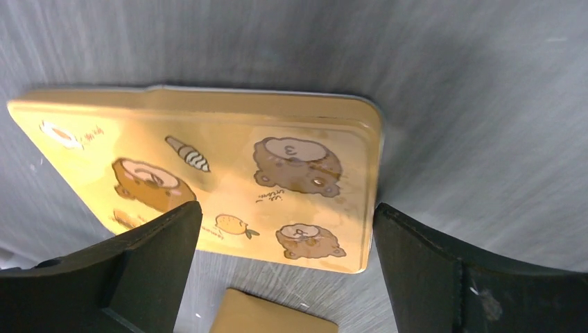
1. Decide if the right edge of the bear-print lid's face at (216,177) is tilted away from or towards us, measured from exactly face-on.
towards
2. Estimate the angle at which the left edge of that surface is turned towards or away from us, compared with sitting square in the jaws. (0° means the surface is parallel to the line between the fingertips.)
14 deg away
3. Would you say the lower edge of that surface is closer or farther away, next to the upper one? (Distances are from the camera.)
farther away
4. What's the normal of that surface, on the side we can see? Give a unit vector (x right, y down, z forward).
[-0.24, 0.69, -0.68]
